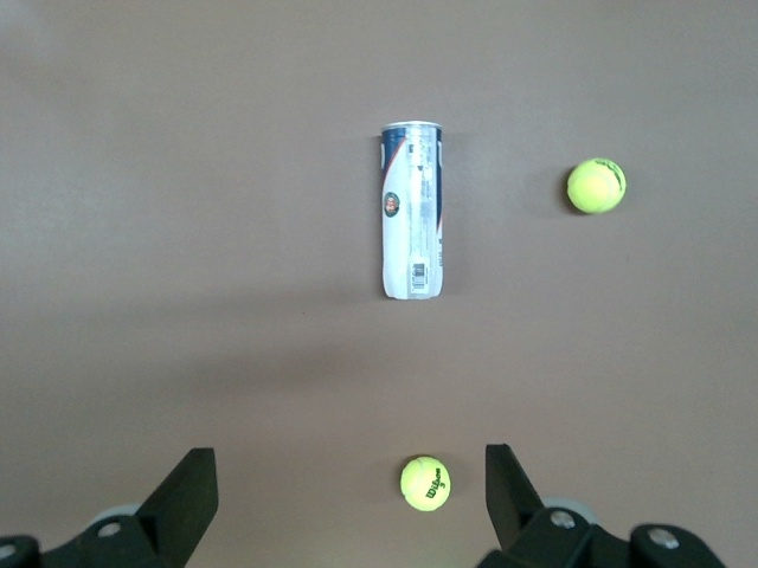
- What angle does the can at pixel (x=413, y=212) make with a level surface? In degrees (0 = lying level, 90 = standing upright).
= 2 degrees
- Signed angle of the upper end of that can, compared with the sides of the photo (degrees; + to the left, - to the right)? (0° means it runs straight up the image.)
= 0
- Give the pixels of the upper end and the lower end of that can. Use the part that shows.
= (x=412, y=121) and (x=414, y=298)
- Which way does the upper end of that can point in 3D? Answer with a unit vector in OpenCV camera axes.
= x=-0.02, y=-0.99, z=-0.12
